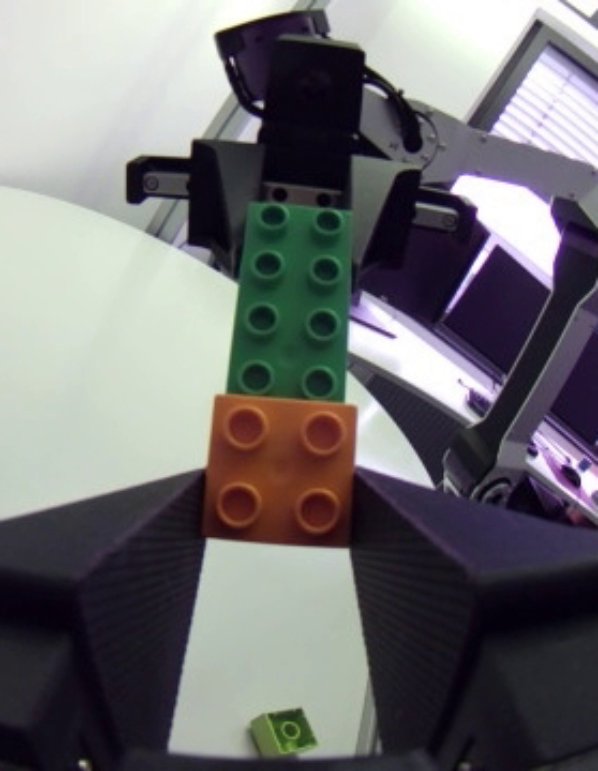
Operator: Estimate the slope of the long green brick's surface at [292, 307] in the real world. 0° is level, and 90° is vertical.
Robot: 57°.
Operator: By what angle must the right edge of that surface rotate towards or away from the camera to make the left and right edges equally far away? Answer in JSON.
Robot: {"turn": "towards", "degrees": 4}
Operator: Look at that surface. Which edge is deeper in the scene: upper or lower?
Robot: The upper edge.
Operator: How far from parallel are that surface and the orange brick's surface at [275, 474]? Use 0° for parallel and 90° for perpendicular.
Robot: 7°.
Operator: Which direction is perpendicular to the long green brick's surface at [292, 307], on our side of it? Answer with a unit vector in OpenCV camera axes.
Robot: x=0.07, y=-0.22, z=-0.97
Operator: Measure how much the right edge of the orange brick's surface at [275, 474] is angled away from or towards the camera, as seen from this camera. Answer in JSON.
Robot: {"direction": "away", "degrees": 2}
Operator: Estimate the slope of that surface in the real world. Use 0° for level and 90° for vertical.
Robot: 62°.
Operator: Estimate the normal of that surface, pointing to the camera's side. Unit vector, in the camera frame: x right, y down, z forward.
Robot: x=0.08, y=-0.11, z=-0.99
